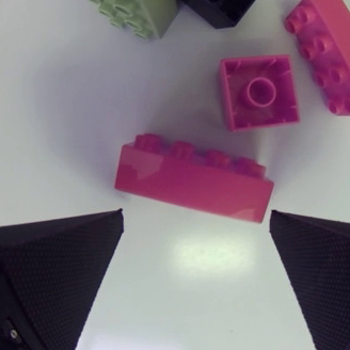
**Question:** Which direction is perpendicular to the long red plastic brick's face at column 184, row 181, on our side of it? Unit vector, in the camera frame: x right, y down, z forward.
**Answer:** x=-0.11, y=0.21, z=-0.97

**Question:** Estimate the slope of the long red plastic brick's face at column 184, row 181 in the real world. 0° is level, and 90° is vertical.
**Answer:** 1 degree

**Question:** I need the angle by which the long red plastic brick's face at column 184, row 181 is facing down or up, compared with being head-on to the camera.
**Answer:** 14 degrees down

